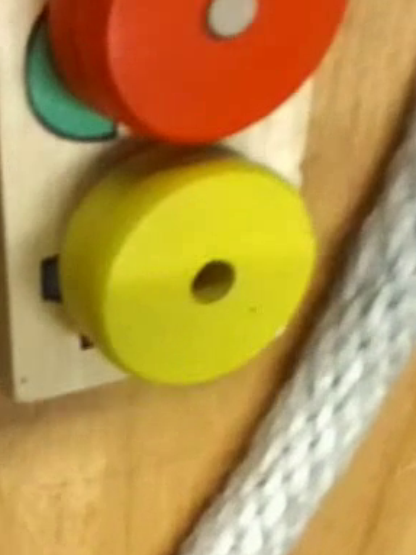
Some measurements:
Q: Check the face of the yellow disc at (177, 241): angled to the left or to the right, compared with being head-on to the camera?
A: right
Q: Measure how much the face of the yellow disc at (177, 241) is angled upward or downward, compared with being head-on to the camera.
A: down by 21 degrees
